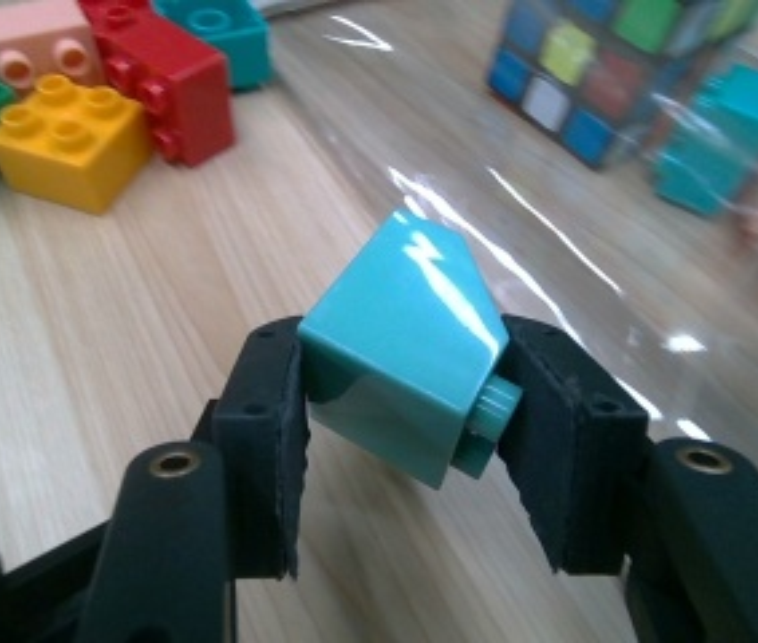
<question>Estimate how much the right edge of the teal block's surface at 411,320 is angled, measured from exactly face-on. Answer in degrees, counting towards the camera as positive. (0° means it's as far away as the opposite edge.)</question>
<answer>-6</answer>
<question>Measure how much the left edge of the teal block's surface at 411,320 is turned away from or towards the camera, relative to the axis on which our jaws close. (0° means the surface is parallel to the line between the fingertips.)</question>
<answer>away by 1°</answer>
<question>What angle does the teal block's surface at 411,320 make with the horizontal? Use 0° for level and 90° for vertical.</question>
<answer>5°</answer>
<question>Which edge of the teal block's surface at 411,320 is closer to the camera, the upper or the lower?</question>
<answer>lower</answer>
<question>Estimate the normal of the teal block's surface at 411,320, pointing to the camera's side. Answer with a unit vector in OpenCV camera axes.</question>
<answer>[0.04, -0.52, -0.85]</answer>
